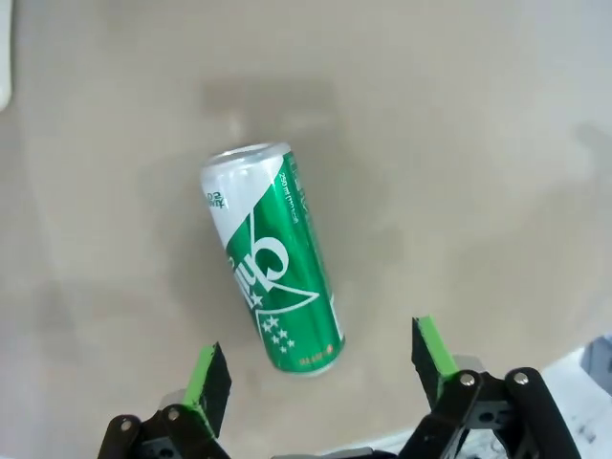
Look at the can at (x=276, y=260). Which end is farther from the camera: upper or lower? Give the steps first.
Ends: lower (x=316, y=373); upper (x=239, y=147)
Axis, upper to lower (right, down, forward): (0.27, 0.91, 0.31)
Result: Lower.
